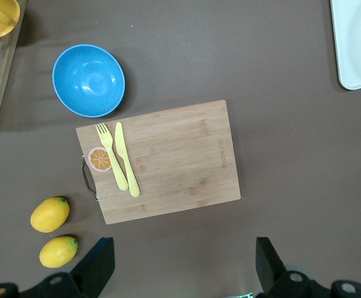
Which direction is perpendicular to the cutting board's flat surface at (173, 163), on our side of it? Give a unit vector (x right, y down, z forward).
(-0.03, 0.23, -0.97)
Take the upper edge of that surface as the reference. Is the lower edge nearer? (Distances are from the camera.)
No.
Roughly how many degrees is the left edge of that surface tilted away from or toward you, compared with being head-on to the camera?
3° away.
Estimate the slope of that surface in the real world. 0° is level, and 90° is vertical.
0°.
